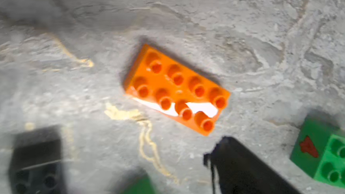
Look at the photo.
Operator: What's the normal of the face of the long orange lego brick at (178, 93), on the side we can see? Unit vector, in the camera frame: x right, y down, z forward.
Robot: x=0.39, y=0.34, z=-0.86
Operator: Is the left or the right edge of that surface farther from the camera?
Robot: right
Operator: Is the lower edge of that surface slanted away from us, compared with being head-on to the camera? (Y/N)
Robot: Y
